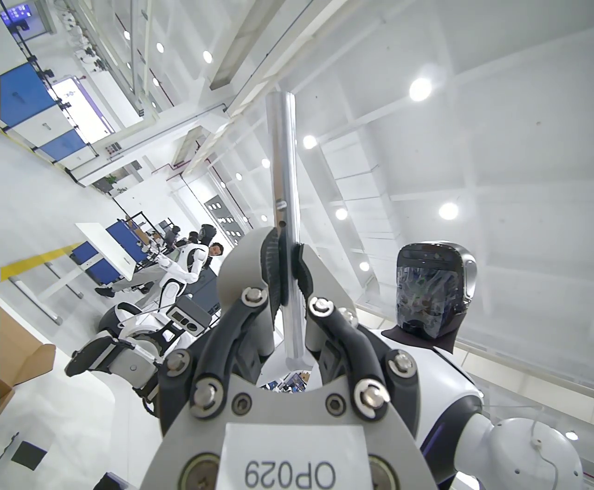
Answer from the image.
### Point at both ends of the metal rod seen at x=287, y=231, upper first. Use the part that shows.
x=279, y=91 and x=294, y=359

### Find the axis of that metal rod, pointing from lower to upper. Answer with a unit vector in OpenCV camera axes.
x=-0.05, y=-0.98, z=-0.17

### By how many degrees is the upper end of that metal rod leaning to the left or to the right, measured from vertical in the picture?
3 deg left.

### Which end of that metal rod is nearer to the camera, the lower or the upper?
Upper.

